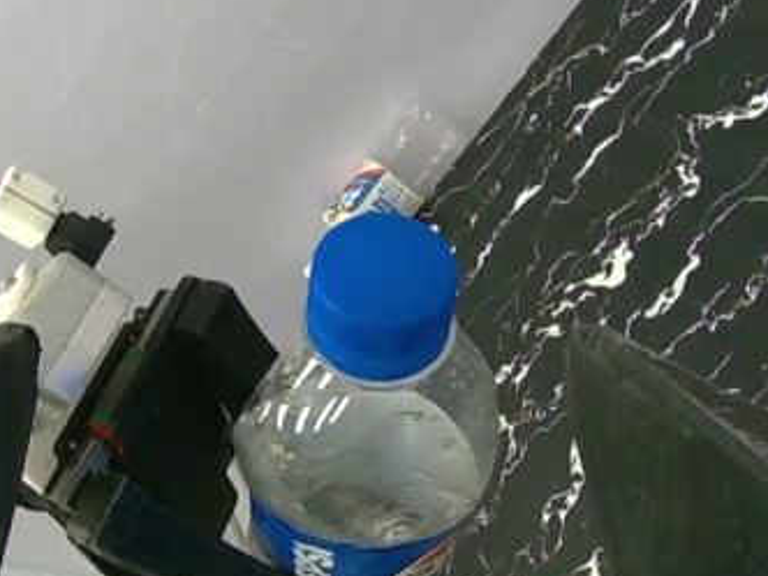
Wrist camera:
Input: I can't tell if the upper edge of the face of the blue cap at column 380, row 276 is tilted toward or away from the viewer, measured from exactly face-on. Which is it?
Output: away from the viewer
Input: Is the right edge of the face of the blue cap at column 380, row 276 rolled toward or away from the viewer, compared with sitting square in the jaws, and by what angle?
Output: toward the viewer by 5 degrees
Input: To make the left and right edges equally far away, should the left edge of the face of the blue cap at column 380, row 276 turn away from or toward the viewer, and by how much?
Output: turn it toward the viewer by 3 degrees
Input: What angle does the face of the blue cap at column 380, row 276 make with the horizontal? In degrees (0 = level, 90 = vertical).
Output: 40 degrees
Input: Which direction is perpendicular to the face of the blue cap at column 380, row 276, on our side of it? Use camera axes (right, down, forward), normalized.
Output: (-0.04, -0.50, -0.86)
